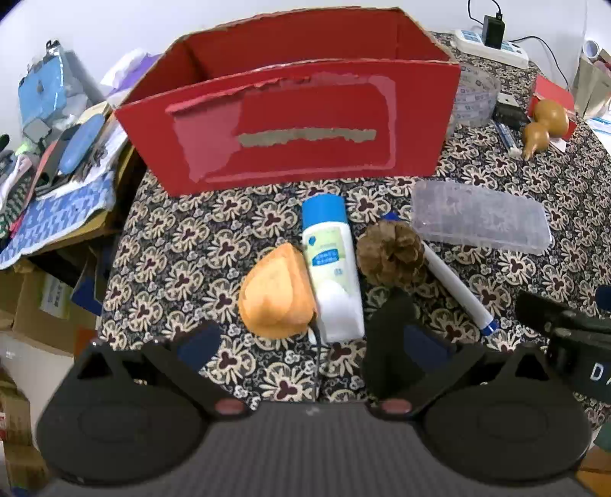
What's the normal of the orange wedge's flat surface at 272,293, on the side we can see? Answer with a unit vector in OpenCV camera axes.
(-0.38, -0.40, -0.84)
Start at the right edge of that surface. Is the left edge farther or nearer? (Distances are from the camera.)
Farther
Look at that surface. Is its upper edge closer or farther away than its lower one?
Farther away
